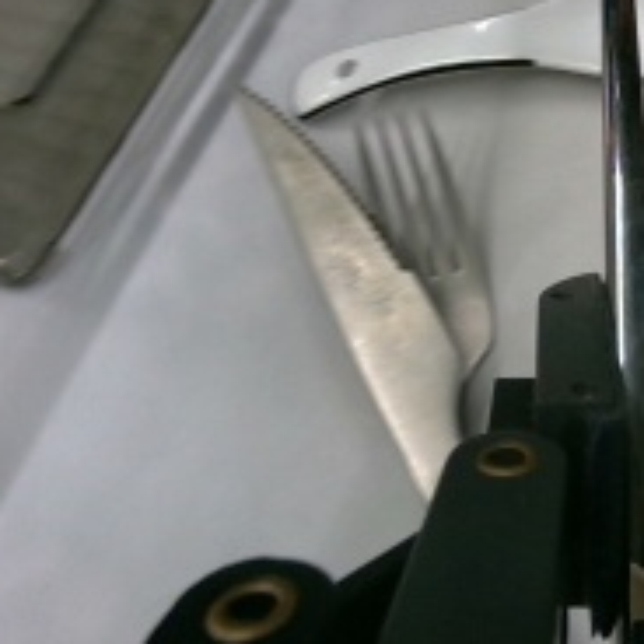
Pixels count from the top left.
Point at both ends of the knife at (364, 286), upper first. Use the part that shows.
(260, 85) and (464, 475)

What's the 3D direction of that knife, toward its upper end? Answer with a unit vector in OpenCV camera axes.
(-0.38, -0.81, 0.44)

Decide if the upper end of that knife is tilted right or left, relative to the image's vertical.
left

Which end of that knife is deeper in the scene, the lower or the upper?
the upper end

